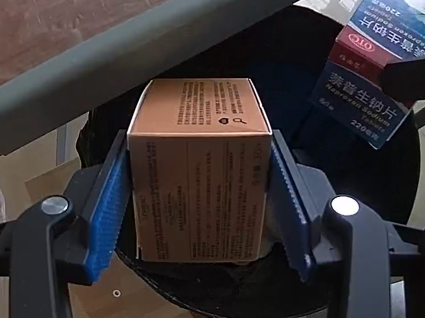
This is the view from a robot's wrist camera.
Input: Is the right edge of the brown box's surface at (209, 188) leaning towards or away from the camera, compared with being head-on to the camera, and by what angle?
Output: 3 degrees away.
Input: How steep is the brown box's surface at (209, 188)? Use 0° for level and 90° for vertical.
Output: 42 degrees.
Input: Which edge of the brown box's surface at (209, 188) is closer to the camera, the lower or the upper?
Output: Upper.
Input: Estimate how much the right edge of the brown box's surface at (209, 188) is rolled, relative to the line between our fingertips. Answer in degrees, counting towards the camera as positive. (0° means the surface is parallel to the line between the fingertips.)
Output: 0
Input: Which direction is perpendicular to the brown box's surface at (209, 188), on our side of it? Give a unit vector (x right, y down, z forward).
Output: (0.05, 0.50, -0.87)
